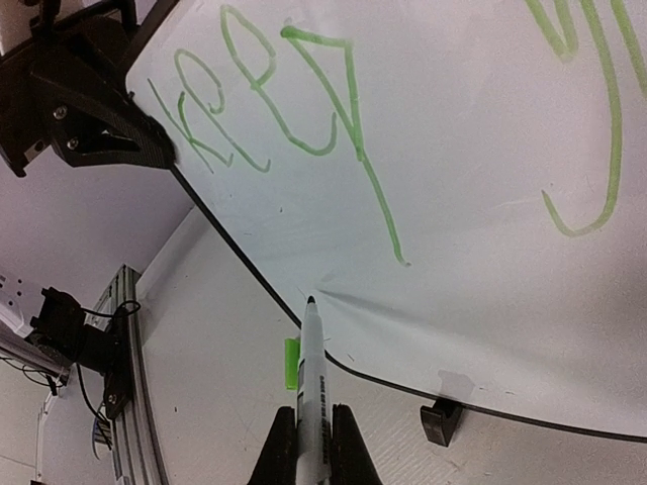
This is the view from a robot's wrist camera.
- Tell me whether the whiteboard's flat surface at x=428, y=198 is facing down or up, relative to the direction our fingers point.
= down
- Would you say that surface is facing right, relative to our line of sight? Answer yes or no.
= no
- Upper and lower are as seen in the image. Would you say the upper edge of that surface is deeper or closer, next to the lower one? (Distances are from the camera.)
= closer
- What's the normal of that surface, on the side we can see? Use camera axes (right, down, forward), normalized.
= [-0.53, 0.69, -0.49]
